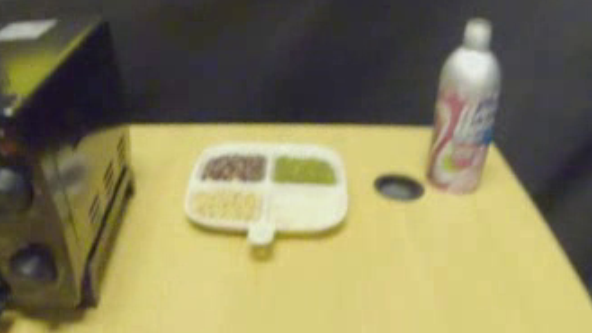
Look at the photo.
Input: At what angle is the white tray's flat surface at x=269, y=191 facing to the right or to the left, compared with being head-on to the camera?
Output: 5° left
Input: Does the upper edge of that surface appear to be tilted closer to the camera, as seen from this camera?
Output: nope
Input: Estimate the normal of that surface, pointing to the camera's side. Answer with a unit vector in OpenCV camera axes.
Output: (-0.02, -0.86, -0.51)
